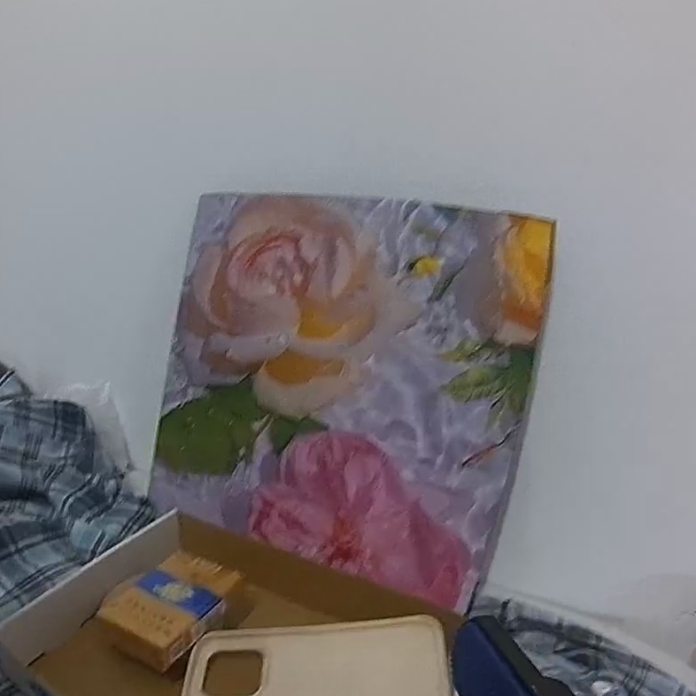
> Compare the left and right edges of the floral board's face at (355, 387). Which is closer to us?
right
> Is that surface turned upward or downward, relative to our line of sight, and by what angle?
3 deg up
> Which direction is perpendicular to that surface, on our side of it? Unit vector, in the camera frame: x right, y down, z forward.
x=-0.36, y=-0.11, z=-0.93
